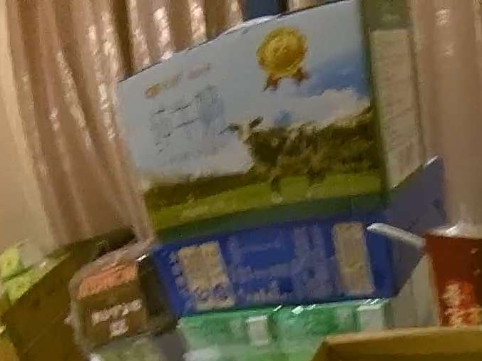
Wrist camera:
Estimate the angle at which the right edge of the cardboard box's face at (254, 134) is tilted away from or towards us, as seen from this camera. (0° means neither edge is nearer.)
31 degrees towards
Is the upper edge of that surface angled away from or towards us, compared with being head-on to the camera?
Towards
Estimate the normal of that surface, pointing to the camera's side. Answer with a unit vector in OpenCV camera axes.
[-0.51, 0.31, -0.80]
